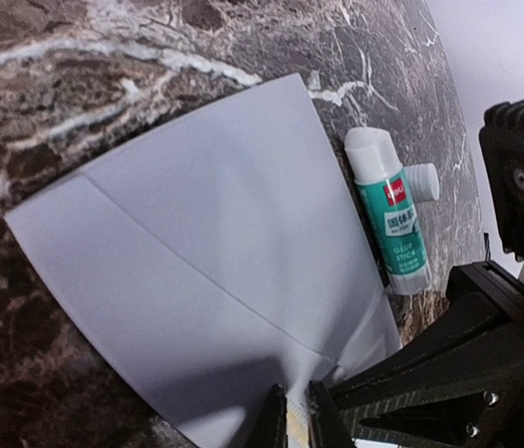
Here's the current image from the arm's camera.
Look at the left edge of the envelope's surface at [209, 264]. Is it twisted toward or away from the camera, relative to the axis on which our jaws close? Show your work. Normal (right, down, forward): [0.69, -0.08, -0.72]
Line between the fingertips: [0.99, -0.02, -0.10]
Result: toward the camera
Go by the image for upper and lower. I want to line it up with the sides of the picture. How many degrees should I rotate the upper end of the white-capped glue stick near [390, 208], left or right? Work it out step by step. Ends: upper [362, 124]; lower [413, 293]
Result: turn it 17° right
